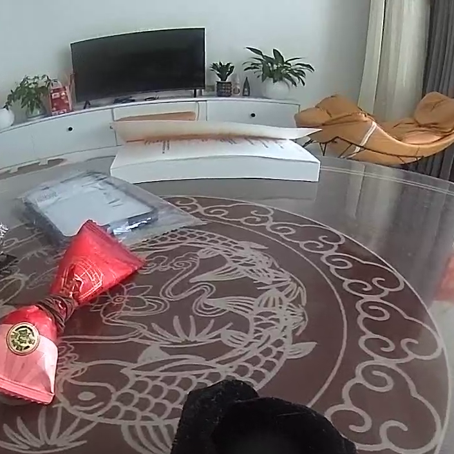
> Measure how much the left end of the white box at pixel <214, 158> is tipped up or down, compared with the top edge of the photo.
down by 2°
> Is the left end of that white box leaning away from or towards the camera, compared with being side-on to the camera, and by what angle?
towards the camera by 7°
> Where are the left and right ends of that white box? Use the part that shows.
<110, 168> and <319, 161>
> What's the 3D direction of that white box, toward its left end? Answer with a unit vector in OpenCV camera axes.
(-0.99, 0.05, -0.13)
